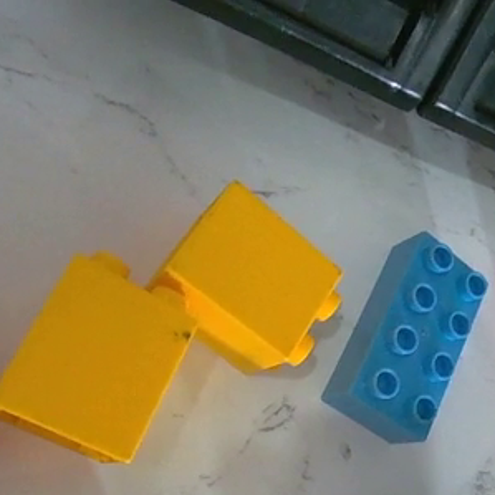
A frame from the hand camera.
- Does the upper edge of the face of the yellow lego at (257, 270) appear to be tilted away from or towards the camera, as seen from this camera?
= away from the camera
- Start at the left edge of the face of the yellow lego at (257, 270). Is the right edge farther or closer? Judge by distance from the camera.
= farther
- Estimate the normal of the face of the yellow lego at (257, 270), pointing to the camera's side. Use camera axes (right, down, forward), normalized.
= [0.35, -0.29, -0.89]
